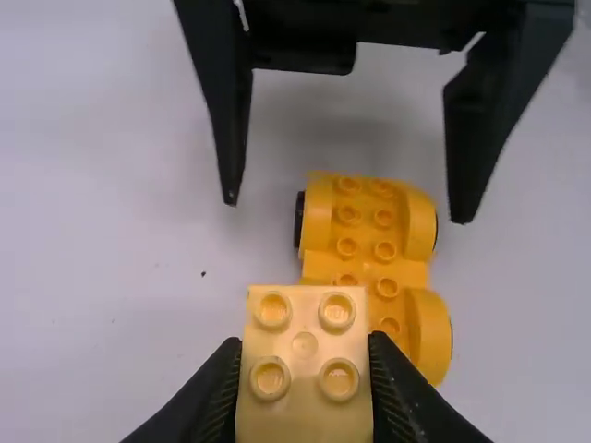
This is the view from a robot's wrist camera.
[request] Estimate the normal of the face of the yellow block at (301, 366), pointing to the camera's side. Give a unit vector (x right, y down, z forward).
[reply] x=-0.03, y=-0.48, z=-0.88
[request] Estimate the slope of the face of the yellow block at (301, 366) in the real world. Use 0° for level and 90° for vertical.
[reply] 5°
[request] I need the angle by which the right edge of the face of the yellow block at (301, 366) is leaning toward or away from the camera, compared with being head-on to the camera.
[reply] 1° toward the camera
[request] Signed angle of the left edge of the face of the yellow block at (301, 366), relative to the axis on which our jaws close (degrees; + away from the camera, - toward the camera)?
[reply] 0
